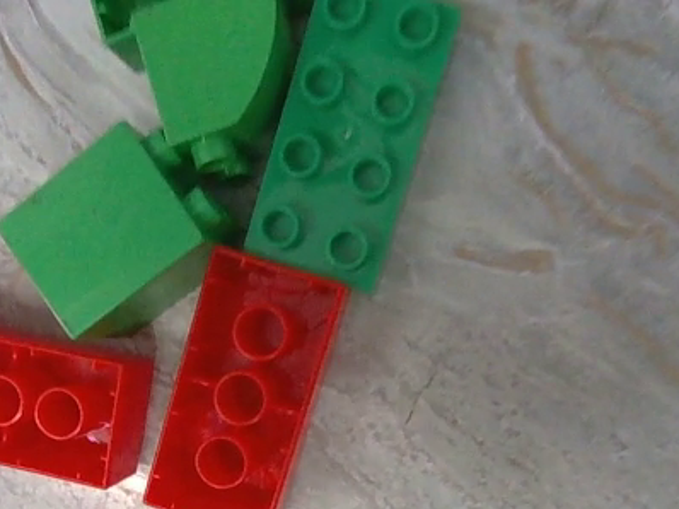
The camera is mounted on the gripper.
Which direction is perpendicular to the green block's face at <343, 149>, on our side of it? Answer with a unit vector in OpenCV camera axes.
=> x=-0.04, y=-0.08, z=-1.00
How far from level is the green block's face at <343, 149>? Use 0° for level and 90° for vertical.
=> 4°.
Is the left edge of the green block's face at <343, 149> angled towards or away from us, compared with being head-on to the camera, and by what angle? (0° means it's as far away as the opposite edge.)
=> 2° away.
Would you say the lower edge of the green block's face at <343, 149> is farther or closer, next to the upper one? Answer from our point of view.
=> Closer.
